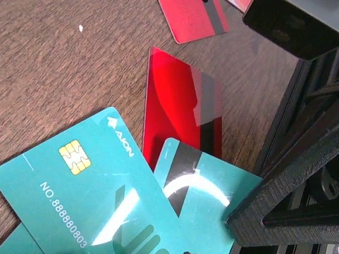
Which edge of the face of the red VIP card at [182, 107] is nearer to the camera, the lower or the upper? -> The lower edge.
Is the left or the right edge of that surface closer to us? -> The left edge.
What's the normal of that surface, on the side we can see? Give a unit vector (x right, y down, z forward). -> [0.66, -0.25, -0.71]
